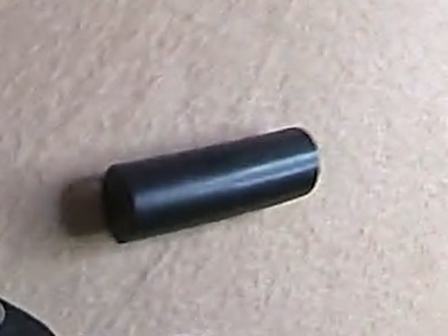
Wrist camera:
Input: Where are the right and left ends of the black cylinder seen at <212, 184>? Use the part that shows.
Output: <320, 153> and <102, 210>
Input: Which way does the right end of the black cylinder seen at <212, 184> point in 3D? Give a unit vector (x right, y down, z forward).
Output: (0.78, -0.16, 0.60)
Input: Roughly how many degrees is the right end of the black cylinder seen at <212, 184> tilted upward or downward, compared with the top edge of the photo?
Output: Upward by 15°
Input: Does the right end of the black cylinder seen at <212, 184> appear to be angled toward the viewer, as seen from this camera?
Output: No
